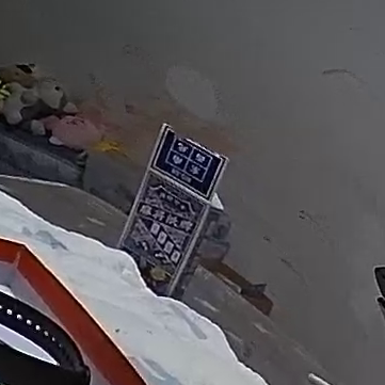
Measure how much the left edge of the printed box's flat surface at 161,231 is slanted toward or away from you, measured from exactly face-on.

18 deg away from me.

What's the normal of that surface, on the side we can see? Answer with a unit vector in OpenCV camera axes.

x=-0.25, y=-0.04, z=-0.97

